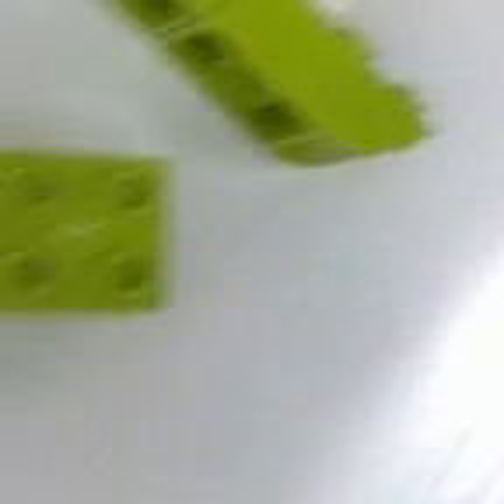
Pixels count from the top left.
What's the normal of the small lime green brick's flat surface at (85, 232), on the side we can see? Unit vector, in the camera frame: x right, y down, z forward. x=0.34, y=-0.10, z=-0.93
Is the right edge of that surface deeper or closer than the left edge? Deeper.
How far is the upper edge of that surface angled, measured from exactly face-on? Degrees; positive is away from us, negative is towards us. 7
